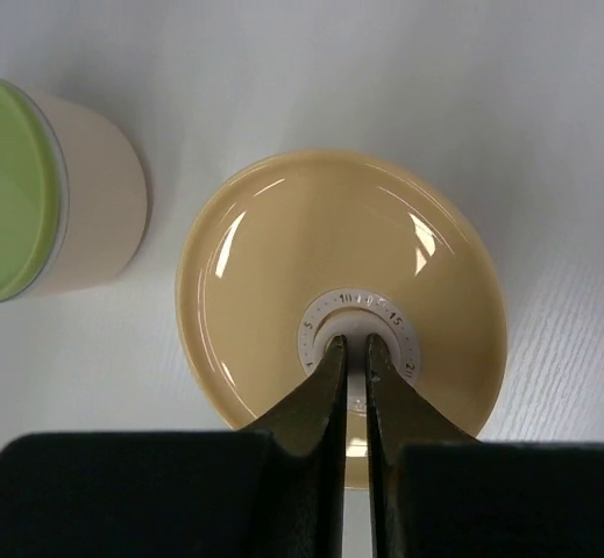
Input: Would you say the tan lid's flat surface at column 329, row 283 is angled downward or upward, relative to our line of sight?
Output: down
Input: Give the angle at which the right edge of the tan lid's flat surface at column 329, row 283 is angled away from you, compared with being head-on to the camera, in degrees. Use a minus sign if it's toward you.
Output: -15
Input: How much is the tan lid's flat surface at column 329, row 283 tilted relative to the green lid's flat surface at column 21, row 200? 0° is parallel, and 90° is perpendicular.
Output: 13°
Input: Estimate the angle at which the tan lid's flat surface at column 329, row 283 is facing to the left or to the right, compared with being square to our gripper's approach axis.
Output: left by 12°
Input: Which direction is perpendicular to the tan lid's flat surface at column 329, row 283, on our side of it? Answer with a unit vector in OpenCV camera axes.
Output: (-0.30, 0.25, -0.92)
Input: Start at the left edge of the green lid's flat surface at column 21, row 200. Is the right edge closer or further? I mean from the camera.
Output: closer
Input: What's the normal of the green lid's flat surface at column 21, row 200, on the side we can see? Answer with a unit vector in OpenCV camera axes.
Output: (-0.46, 0.10, -0.88)
